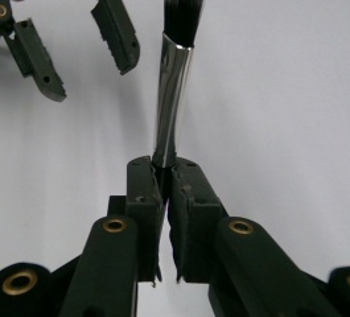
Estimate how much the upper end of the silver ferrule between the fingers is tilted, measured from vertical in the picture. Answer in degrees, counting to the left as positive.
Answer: -8
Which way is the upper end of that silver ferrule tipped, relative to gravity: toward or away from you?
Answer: Away from me.
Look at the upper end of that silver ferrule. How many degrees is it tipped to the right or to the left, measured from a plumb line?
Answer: To the right by 6 degrees.
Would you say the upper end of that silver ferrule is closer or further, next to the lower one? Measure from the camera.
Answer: Closer.
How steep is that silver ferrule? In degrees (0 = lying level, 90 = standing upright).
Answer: 69 degrees.
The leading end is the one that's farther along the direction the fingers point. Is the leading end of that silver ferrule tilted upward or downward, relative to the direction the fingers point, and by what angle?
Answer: Downward by 68 degrees.
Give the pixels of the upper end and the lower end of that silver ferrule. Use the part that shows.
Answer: 180,36 and 162,167
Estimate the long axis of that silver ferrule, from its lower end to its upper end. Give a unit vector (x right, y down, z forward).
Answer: [0.13, -0.77, -0.62]
